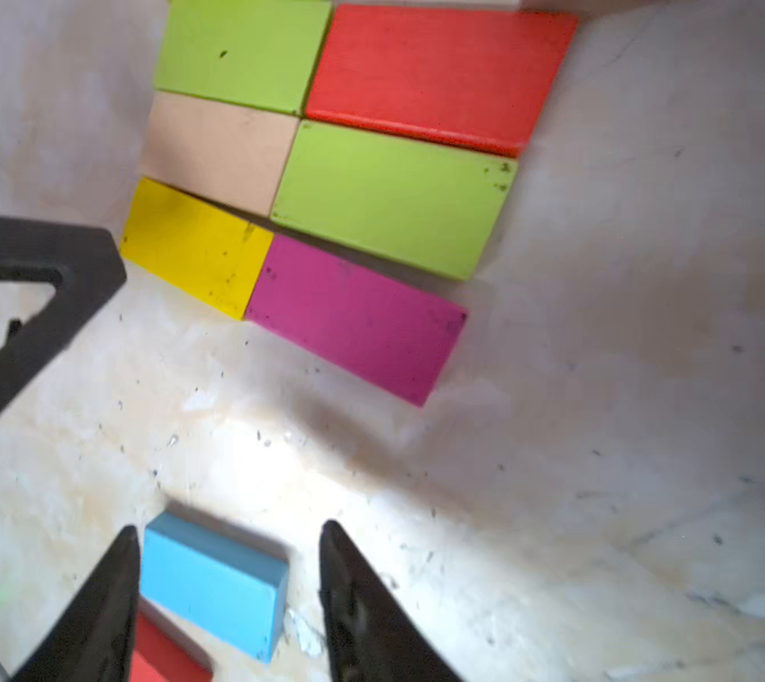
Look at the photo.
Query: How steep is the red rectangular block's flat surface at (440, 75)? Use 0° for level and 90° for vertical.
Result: 1°
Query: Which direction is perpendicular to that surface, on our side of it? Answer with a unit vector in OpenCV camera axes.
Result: [-0.08, 0.08, -0.99]
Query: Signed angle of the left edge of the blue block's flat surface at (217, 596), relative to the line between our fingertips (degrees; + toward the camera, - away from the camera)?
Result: -26
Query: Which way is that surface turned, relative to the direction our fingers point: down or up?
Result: Up
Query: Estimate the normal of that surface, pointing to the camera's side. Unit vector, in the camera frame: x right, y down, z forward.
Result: [-0.06, 0.06, -1.00]
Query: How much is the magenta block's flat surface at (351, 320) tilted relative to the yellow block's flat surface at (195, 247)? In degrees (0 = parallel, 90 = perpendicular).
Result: 1°
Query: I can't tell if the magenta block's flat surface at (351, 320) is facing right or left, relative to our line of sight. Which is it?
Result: Left
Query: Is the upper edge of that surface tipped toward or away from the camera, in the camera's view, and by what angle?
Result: Toward the camera by 1°
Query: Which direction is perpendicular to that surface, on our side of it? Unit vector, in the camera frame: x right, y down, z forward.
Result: [-0.08, 0.06, -0.99]
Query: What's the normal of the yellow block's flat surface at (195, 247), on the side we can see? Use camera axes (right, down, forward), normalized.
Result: [-0.07, 0.07, -1.00]
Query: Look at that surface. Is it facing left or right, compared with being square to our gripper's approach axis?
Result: Left
